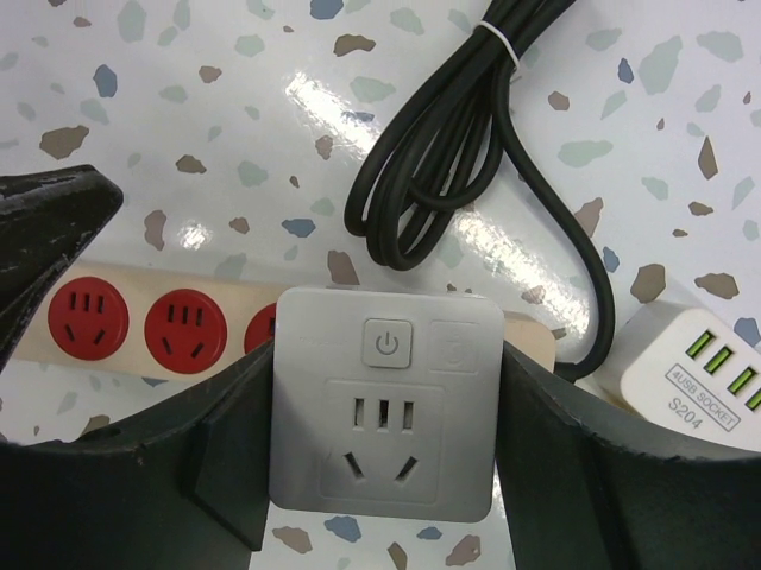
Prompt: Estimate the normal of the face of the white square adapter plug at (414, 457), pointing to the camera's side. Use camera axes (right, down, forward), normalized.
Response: [-0.05, -0.06, -1.00]

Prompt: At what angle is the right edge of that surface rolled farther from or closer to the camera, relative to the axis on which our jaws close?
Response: closer by 2°

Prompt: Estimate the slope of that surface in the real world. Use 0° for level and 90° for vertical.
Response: 6°

